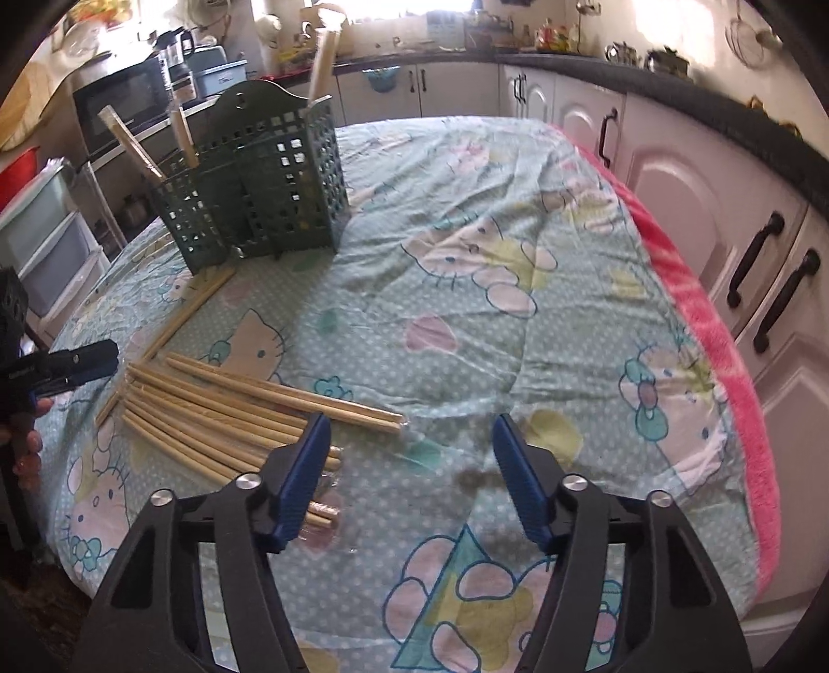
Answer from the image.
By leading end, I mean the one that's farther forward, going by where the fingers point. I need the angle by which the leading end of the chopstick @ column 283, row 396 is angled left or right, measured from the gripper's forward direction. left by 74°
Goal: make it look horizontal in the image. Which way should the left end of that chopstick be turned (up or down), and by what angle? turn it down by 15°
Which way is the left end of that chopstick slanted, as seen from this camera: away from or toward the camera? away
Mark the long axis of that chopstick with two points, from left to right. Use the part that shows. column 166, row 359 and column 404, row 424
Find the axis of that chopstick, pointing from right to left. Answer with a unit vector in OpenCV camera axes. [-0.96, -0.12, 0.24]
